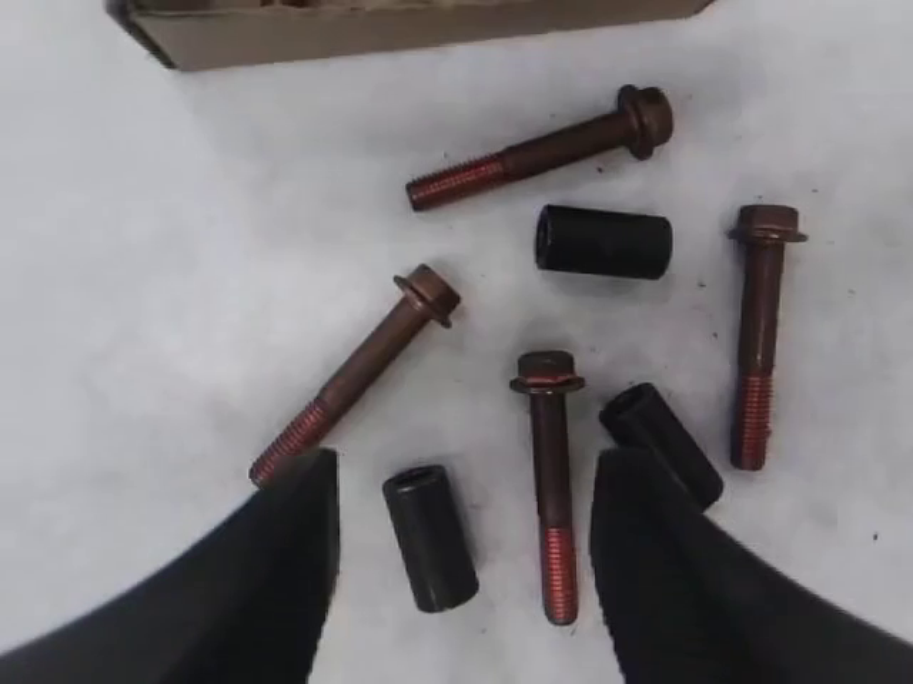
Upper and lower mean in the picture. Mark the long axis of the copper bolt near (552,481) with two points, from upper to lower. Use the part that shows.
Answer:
(544,350) and (561,624)
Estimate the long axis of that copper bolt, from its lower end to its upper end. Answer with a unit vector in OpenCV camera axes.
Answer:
[-0.07, -0.99, -0.15]
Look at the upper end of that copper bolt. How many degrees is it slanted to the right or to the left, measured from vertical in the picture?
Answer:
left by 4 deg
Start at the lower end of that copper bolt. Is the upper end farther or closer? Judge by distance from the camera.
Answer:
closer
